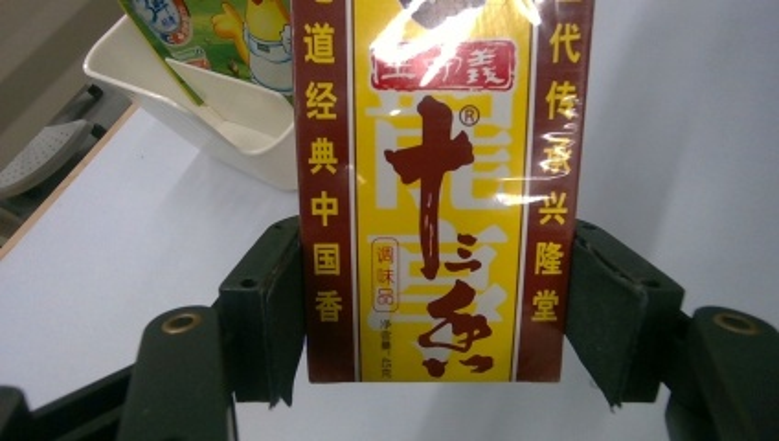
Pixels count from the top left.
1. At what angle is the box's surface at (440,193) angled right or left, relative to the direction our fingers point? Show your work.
Normal (right, down, forward): (-0.04, 0.18, -0.98)
Fingers: (0.00, -0.32, 0.95)
Result: 2 degrees left
